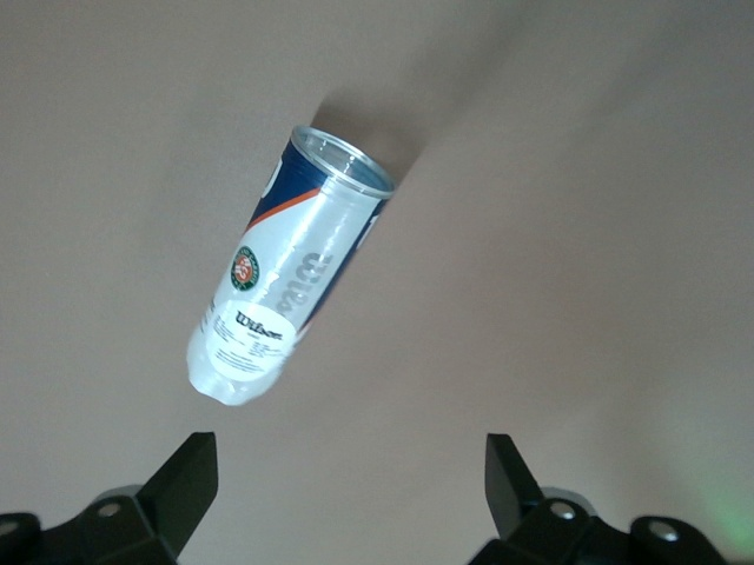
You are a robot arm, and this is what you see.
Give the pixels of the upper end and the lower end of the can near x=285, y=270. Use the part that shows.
x=350, y=144 and x=219, y=402

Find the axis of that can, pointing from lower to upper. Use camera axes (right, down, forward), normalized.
(0.48, -0.77, -0.42)

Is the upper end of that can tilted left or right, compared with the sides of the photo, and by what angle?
27° right

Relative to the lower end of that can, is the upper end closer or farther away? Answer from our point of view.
closer

